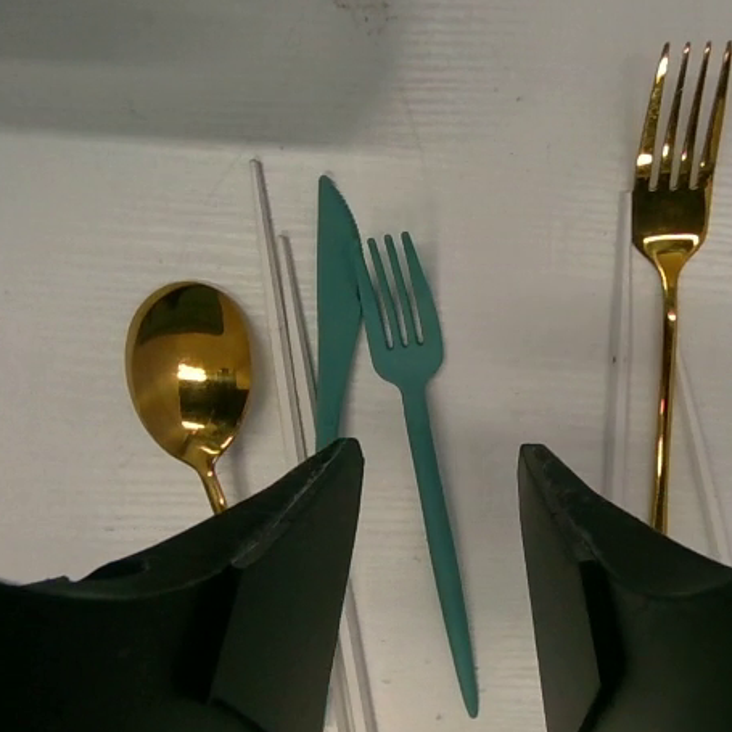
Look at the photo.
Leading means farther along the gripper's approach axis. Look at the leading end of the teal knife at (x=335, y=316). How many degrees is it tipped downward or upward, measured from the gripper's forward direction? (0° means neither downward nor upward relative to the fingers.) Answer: upward by 54°
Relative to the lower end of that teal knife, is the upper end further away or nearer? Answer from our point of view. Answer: nearer
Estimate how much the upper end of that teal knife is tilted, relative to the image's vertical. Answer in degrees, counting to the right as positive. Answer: 2
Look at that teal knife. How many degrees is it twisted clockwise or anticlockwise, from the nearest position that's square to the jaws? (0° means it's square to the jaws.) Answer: clockwise by 6°
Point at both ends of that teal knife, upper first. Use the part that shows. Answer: (x=342, y=177) and (x=330, y=449)
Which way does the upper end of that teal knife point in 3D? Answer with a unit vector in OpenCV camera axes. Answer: [0.05, -0.97, -0.23]
